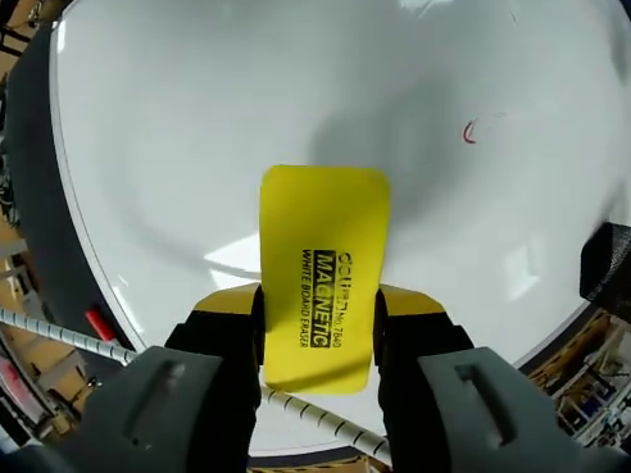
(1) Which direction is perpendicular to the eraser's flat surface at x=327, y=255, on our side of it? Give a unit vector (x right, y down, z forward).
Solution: [-0.01, 0.15, -0.99]
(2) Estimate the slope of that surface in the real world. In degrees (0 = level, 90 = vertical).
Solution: 6°
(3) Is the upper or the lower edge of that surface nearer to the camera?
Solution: the upper edge
